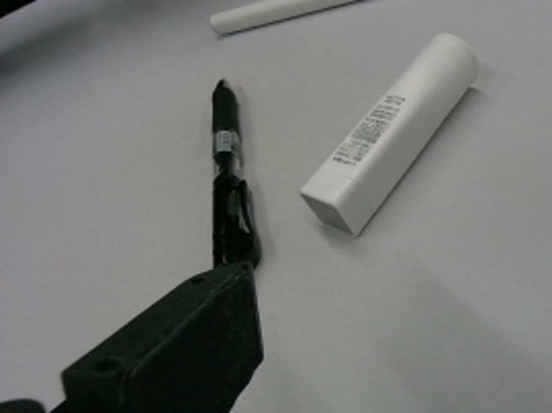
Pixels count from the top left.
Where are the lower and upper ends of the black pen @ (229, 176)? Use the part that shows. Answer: (236, 266) and (222, 80)
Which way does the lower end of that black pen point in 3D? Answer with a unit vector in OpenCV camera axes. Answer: [0.10, 0.66, -0.75]
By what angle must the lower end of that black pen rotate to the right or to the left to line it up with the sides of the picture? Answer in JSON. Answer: {"turn": "left", "degrees": 4}
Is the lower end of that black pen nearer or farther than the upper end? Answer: Nearer
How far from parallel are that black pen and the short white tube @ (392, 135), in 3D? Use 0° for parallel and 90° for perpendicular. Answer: 54°
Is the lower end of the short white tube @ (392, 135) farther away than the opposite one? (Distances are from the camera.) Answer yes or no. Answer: No
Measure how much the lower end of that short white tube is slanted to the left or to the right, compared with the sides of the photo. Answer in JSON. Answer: {"direction": "left", "degrees": 39}
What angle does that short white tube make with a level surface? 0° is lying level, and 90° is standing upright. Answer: 3°
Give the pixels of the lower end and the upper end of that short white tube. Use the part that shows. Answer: (323, 222) and (467, 44)
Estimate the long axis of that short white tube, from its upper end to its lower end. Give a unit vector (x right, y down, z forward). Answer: [-0.62, 0.76, -0.20]
